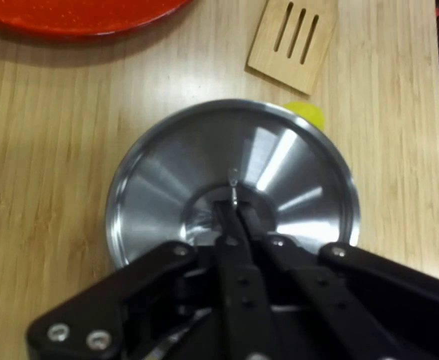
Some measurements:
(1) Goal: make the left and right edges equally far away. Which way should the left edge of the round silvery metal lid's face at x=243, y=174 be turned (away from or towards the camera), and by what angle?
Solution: Turn it 11° away from the camera.
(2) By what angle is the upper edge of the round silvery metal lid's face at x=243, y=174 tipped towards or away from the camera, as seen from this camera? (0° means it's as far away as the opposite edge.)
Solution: 3° away.
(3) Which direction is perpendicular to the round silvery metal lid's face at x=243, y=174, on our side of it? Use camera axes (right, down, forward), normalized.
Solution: (0.12, -0.03, -0.99)
